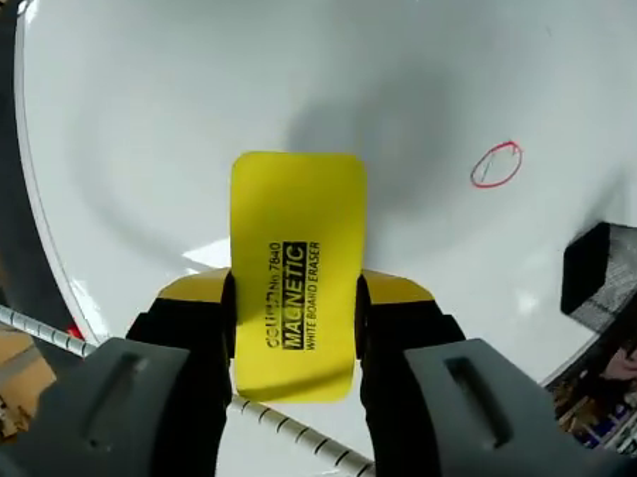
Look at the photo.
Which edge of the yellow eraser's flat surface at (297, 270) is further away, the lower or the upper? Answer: the lower edge
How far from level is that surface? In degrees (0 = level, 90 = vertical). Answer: 8 deg
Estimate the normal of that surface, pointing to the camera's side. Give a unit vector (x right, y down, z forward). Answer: x=0.10, y=0.13, z=-0.99
